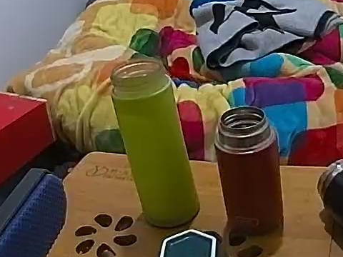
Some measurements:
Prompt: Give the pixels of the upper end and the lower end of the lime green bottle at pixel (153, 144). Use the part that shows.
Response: (134, 60) and (175, 226)

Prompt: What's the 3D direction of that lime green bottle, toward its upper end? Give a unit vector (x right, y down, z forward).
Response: [-0.18, -0.87, -0.45]

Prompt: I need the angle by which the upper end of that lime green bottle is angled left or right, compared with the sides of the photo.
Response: left by 14°

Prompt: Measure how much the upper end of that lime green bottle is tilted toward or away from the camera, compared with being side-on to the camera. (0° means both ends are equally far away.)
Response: toward by 30°

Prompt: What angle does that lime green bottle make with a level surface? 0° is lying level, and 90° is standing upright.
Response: 87°

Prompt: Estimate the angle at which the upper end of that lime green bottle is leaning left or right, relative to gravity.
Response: 0°

